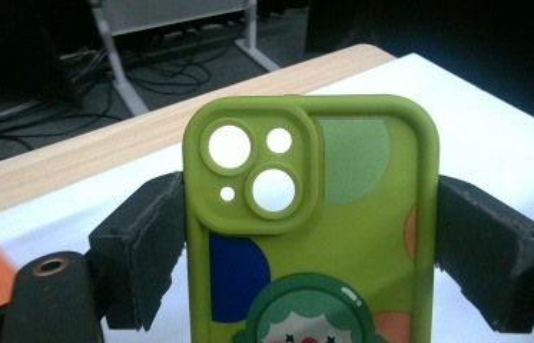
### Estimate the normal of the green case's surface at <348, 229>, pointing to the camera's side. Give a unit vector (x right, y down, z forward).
[-0.01, -0.03, -1.00]

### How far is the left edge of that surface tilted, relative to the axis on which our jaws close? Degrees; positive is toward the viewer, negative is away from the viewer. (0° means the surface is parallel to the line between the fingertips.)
1

